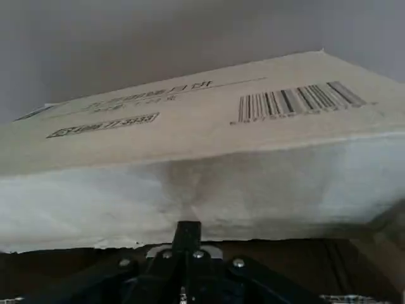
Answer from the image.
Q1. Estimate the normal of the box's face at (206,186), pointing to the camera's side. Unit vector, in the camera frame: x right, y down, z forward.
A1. [-0.10, 0.62, -0.78]

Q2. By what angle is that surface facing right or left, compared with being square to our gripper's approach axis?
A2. Left by 5°.

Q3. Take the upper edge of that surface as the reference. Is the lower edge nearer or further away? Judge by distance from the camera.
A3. Further away.

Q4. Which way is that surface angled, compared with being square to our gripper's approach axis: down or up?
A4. Down.

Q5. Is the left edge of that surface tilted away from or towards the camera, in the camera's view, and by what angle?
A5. Away from the camera by 7°.

